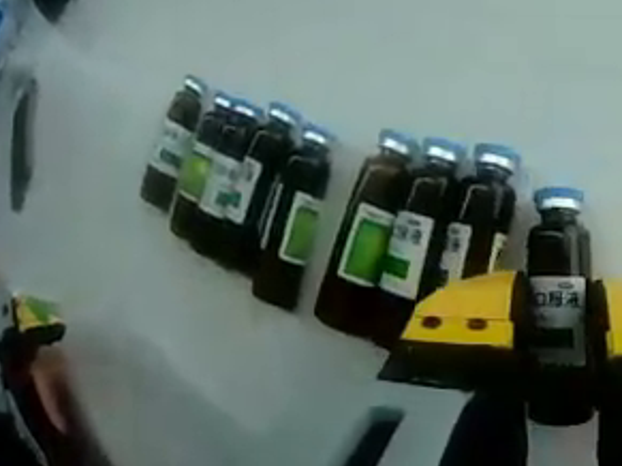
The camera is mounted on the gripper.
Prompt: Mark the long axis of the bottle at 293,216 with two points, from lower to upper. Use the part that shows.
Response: 271,303 and 321,129

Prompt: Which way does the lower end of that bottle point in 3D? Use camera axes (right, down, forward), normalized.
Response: [-0.31, 0.95, 0.04]

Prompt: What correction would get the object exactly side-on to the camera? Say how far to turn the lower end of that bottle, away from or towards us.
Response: Turn it towards us by 1°.

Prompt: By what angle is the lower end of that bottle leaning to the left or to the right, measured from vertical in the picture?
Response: Left by 16°.

